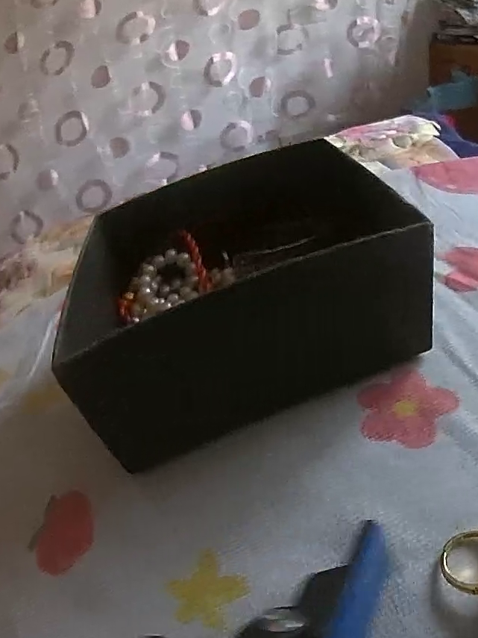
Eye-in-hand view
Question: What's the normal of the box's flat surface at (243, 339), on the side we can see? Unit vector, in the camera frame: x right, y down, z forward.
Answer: x=0.19, y=0.54, z=-0.82

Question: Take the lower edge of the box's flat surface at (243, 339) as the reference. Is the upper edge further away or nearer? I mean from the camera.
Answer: Nearer.

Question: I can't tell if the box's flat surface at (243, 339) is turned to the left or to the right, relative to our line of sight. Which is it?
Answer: Right.

